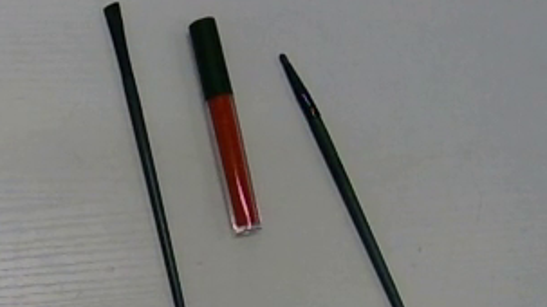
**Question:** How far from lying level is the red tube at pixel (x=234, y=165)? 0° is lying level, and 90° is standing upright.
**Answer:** 2 degrees

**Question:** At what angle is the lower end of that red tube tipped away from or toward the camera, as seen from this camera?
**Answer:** 10 degrees toward the camera

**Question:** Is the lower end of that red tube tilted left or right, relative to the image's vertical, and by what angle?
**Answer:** 13 degrees right

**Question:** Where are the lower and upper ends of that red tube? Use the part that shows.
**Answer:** (x=249, y=233) and (x=218, y=95)

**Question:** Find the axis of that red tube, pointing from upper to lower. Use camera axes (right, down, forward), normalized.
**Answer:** x=0.24, y=0.96, z=-0.16

